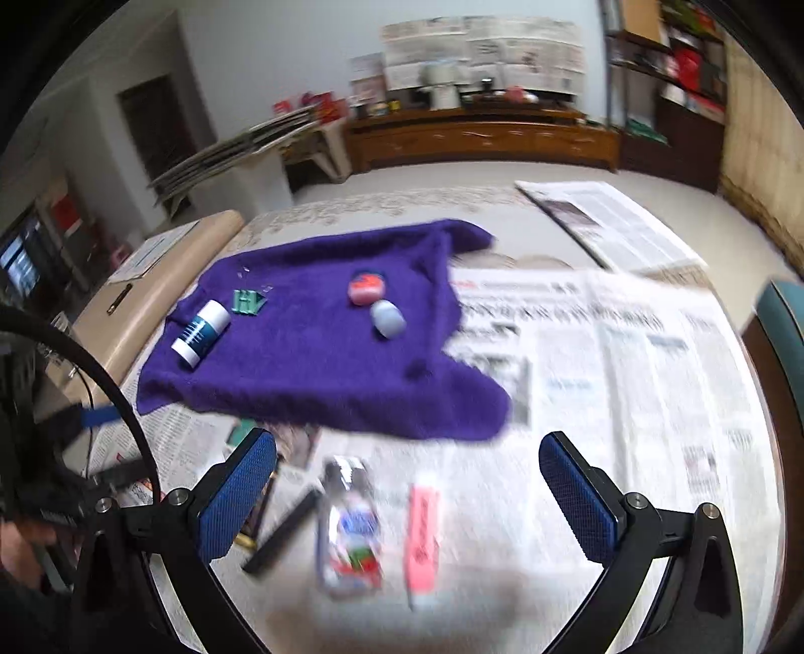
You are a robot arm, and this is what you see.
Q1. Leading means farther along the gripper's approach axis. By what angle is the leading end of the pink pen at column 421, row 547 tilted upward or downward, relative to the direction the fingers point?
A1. 38 deg up

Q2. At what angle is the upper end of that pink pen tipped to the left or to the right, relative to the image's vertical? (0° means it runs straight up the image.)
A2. 2 deg right

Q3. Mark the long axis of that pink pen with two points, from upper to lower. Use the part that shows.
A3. column 423, row 484 and column 418, row 608

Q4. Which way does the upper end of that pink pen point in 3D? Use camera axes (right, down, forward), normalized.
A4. [0.06, -0.76, 0.65]

